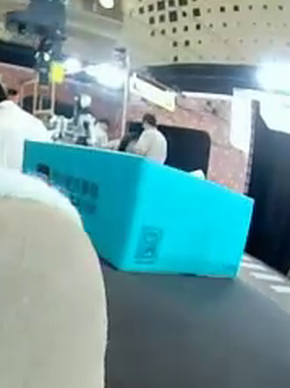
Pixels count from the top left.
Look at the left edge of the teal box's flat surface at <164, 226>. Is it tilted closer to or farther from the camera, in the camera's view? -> closer
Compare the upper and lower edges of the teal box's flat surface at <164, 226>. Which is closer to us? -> upper
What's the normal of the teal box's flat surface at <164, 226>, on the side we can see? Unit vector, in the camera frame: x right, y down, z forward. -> (0.65, 0.21, -0.73)
